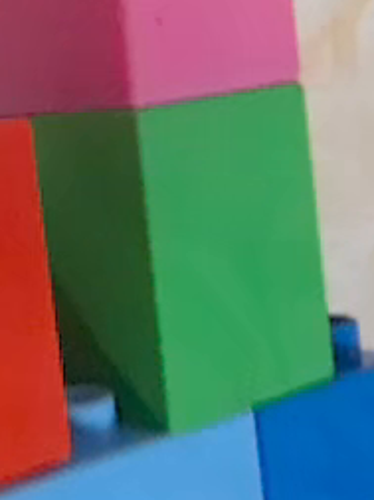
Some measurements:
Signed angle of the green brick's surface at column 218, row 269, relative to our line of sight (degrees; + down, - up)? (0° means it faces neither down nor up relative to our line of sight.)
5

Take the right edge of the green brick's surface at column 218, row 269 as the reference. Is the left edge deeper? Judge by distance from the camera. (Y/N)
N

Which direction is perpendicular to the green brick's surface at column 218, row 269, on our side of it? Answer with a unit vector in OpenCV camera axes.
[0.73, 0.05, -0.68]

